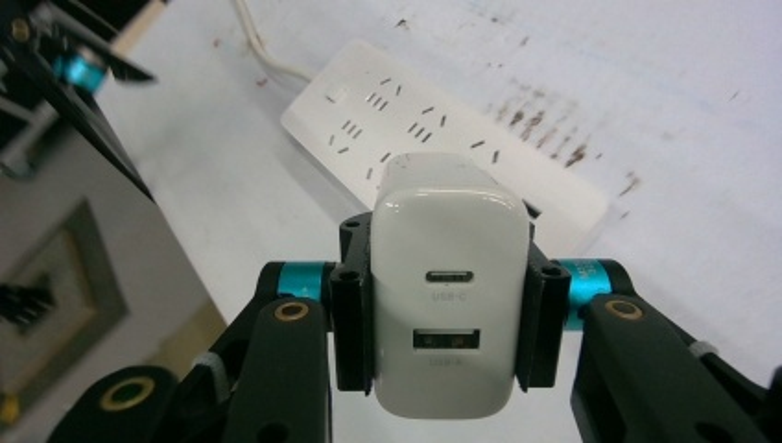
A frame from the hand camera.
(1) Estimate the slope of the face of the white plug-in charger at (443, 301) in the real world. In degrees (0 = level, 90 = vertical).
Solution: 40 degrees
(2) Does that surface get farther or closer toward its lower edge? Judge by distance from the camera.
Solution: Farther
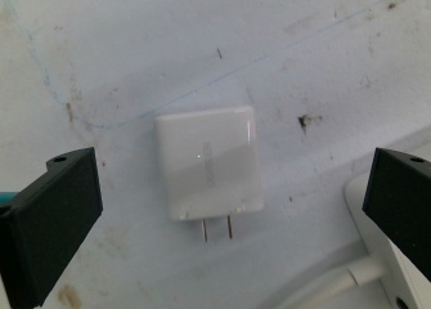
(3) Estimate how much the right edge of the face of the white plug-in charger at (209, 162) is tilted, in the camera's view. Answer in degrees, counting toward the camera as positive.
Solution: -1
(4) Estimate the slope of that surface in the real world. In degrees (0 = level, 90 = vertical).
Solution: 2 degrees
